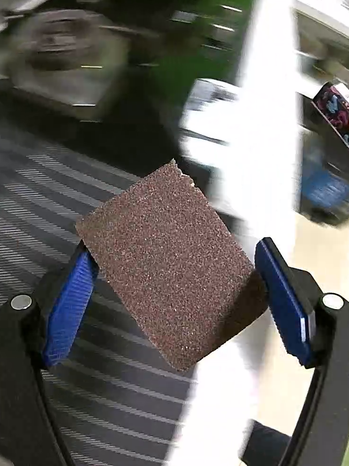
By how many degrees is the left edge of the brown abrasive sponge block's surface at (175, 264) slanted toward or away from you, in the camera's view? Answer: toward by 6 deg
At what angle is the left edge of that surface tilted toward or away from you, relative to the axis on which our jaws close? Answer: toward by 5 deg
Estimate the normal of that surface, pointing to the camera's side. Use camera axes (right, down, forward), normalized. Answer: x=0.10, y=-0.12, z=-0.99
